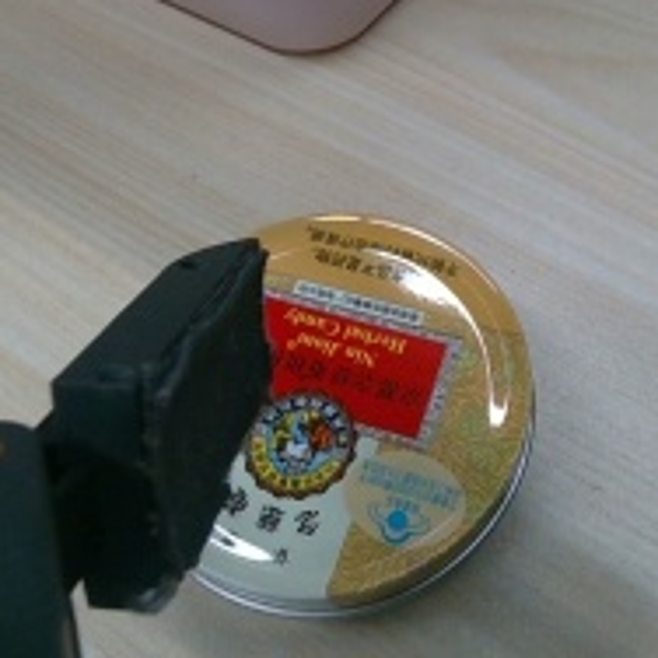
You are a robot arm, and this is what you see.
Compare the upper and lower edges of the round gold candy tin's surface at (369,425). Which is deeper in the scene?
Upper
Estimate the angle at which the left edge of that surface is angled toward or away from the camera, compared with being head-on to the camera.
Away by 6 degrees
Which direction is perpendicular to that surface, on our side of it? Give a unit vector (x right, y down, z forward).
[-0.14, -0.42, -0.90]
